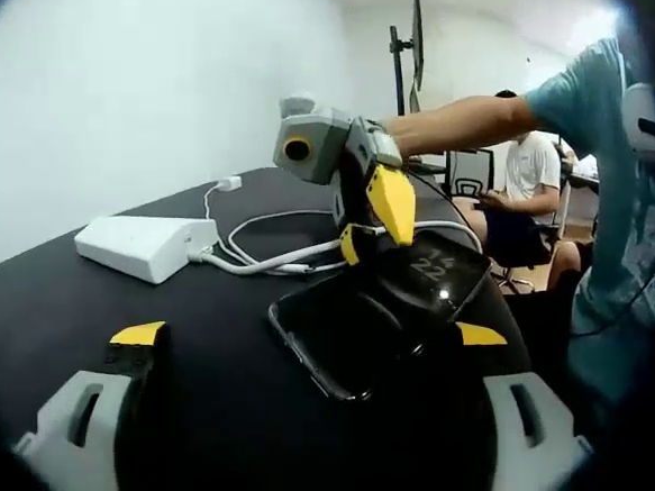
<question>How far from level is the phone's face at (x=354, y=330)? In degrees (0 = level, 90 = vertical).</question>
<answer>6 degrees</answer>
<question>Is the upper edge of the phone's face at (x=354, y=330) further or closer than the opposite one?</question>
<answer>Further</answer>
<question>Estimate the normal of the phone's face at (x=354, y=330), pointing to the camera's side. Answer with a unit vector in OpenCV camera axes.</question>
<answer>[-0.05, -0.87, -0.50]</answer>
